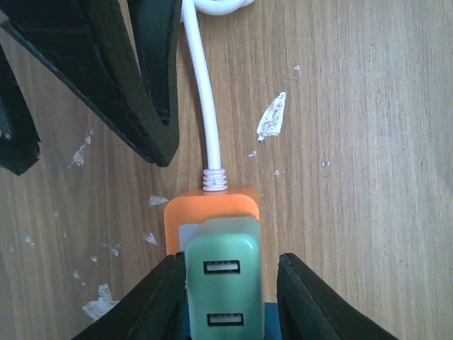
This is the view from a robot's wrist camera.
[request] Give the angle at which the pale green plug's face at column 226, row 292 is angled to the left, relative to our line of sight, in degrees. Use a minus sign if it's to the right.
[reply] 7
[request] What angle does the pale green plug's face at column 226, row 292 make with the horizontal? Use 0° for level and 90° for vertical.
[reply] 2°
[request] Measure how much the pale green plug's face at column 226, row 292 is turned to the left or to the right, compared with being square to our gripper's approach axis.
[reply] to the left by 6°
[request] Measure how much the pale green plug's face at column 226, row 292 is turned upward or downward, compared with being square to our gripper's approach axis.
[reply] upward by 24°
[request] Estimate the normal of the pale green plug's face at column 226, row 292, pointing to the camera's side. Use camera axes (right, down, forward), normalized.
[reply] [-0.11, 0.03, -0.99]
